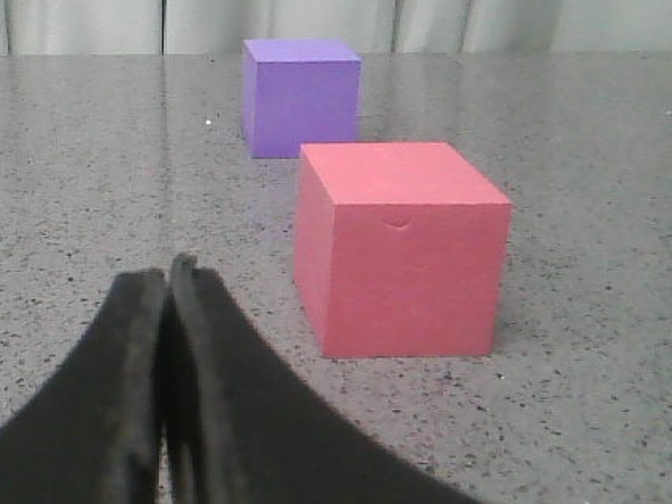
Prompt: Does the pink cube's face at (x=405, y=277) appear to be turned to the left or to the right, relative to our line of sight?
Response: right

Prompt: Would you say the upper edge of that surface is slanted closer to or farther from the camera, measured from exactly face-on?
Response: closer

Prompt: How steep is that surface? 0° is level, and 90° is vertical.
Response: 90 degrees

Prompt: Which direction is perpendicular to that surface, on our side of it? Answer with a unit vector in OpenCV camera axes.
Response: (0.21, 0.46, -0.86)

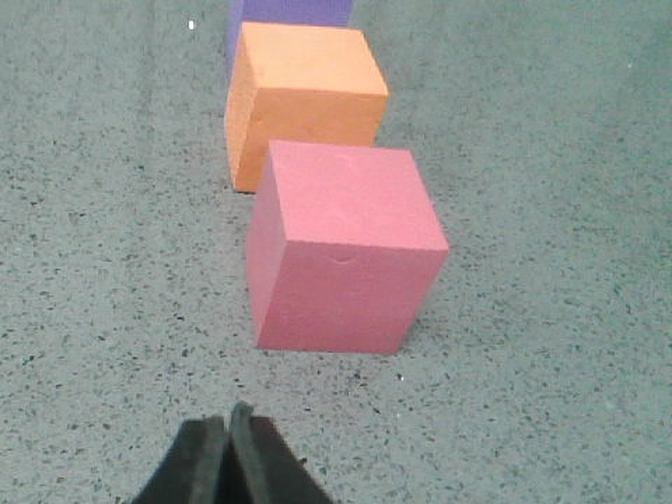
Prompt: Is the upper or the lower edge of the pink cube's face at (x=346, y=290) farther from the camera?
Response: lower

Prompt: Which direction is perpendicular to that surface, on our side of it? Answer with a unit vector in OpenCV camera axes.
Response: (0.15, 0.69, -0.71)

